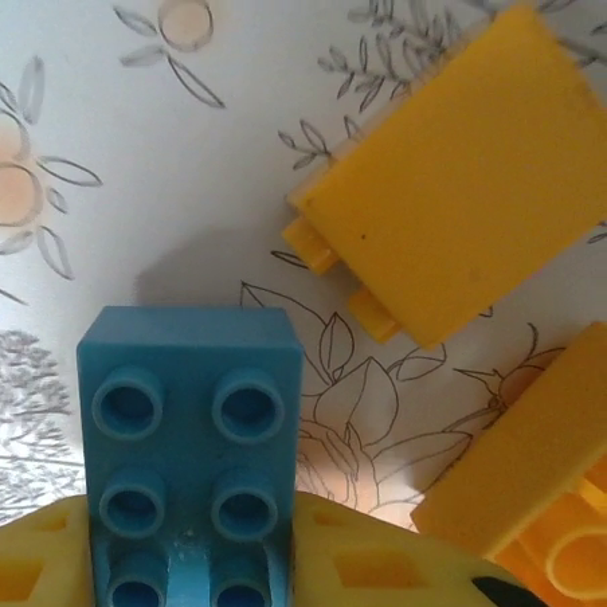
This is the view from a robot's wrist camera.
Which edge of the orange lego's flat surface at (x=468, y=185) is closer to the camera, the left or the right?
Left.
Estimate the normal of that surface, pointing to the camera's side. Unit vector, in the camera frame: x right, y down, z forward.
x=0.14, y=0.24, z=-0.96
